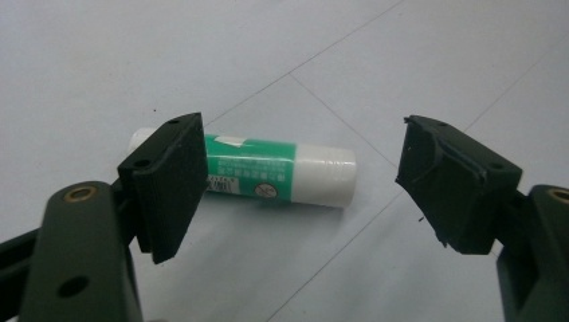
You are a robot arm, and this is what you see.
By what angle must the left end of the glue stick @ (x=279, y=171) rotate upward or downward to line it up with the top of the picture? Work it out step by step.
Ends: left (x=202, y=162); right (x=356, y=179)
Result: Turn it downward by 6°.
